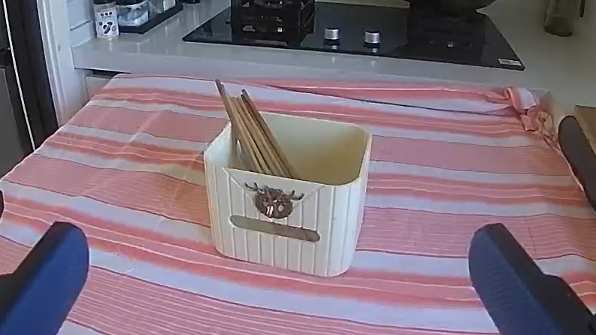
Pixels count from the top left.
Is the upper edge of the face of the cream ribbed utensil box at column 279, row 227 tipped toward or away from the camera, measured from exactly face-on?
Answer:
Toward
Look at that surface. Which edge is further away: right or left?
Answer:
Left
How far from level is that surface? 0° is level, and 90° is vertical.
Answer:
90°
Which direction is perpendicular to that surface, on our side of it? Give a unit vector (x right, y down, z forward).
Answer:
[-0.26, 0.53, -0.80]
